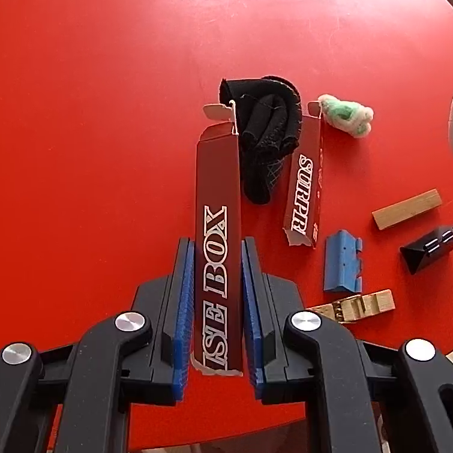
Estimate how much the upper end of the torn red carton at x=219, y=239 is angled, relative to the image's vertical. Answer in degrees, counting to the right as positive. -1
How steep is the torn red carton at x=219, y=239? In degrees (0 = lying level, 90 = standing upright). 4°
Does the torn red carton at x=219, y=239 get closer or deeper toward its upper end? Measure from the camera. deeper
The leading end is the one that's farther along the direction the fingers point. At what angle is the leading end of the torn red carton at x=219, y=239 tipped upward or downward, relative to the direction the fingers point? 48° up
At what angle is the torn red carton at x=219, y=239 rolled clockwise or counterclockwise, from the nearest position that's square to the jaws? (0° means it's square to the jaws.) 1° CCW
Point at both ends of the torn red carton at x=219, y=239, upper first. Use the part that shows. x=217, y=103 and x=220, y=374
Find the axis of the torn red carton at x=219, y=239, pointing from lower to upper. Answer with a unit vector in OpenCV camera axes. (-0.02, -0.96, 0.28)
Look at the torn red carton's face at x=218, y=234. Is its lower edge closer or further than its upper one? closer
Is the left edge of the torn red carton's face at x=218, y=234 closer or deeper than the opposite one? deeper
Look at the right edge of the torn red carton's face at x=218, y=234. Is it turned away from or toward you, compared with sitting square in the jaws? toward
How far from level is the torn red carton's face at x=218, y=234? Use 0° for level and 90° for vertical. 25°
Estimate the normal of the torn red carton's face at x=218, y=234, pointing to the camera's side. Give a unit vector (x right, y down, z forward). (-0.26, -0.27, -0.92)
